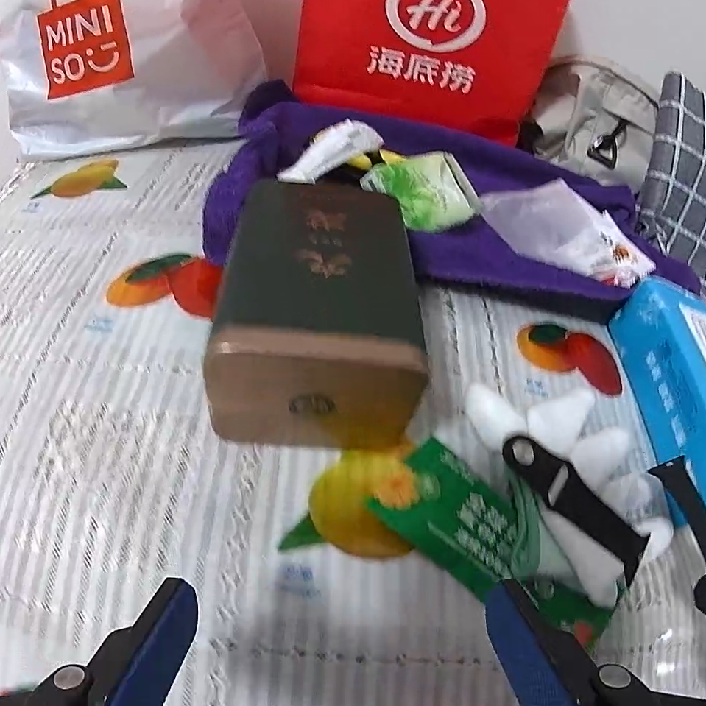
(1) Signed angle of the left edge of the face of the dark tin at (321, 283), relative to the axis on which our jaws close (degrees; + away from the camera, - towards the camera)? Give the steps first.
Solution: Normal (right, down, forward): x=0.16, y=-0.63, z=-0.76
Line between the fingertips: x=1.00, y=0.01, z=0.03
Result: -8
